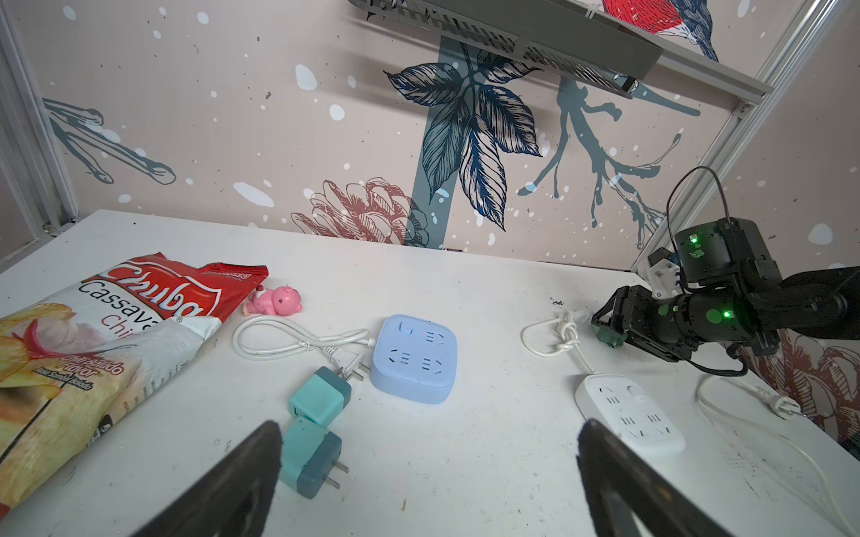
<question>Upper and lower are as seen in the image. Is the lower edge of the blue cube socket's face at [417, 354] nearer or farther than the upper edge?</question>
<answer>nearer</answer>
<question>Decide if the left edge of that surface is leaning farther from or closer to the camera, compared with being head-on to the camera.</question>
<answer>closer</answer>
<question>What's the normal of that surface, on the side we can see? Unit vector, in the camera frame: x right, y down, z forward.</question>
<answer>[0.23, -0.82, -0.53]</answer>
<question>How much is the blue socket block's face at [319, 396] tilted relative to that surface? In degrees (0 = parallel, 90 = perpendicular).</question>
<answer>4°</answer>
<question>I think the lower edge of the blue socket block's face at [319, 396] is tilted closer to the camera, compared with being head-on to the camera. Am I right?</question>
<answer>yes</answer>
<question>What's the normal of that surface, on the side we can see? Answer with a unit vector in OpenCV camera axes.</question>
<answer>[0.23, -0.78, -0.58]</answer>
